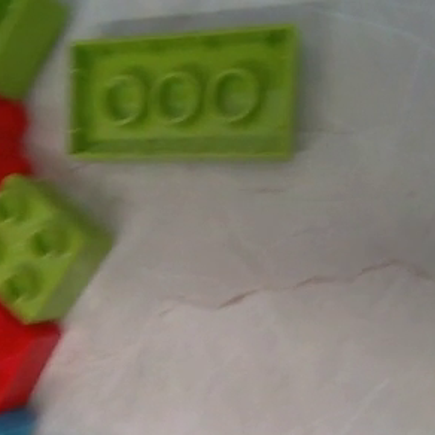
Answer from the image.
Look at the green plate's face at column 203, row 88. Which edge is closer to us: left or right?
right
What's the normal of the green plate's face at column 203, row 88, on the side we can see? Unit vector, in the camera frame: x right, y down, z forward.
x=-0.33, y=-0.06, z=-0.94
